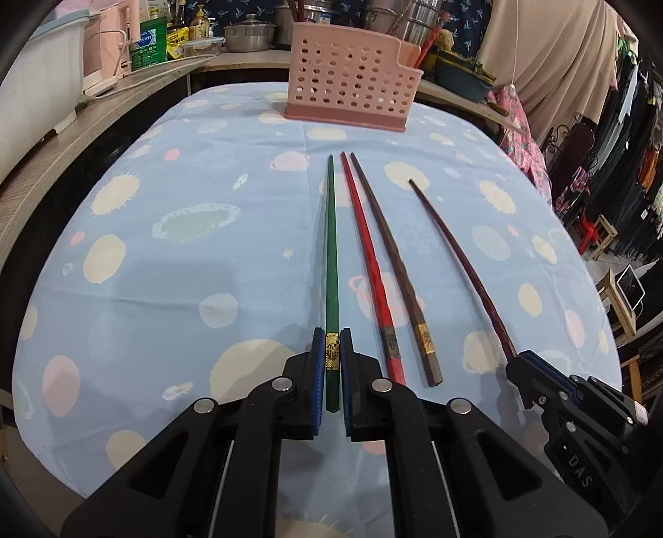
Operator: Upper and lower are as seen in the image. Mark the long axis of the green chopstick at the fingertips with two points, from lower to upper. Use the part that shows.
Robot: [333, 412] and [330, 155]
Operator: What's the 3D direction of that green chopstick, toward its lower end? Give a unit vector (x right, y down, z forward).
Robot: x=0.01, y=0.77, z=-0.64
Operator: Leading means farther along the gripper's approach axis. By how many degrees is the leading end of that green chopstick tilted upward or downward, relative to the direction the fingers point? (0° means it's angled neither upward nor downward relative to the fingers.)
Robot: 35 deg upward
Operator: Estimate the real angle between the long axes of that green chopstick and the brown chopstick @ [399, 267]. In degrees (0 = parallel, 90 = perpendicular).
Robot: 11 deg
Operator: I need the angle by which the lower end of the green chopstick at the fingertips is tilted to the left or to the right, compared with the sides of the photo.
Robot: 1 deg to the right
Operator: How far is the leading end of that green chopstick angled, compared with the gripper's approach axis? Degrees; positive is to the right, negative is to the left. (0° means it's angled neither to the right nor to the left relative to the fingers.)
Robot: 0
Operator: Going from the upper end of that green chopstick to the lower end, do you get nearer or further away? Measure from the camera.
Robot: nearer
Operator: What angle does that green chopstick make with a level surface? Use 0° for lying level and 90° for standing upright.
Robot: 5 deg
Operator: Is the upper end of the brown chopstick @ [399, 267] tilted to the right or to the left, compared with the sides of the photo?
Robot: to the left
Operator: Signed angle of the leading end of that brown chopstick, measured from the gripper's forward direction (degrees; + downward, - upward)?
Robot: -40
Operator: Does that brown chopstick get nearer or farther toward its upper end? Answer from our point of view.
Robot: farther
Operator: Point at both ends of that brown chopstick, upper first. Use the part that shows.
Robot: [351, 153] and [436, 385]
